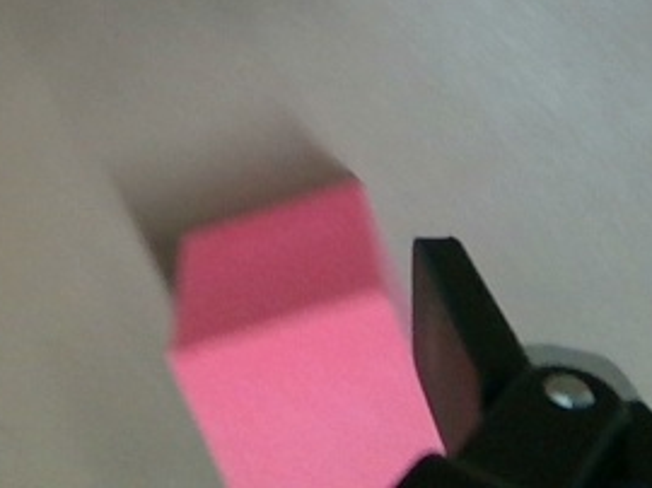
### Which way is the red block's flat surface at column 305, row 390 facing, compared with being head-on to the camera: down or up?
Down.

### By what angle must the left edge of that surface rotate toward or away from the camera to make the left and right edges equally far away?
Turn it away from the camera by 4 deg.

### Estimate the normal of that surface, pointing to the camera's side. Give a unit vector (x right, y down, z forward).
(0.08, 0.49, -0.87)

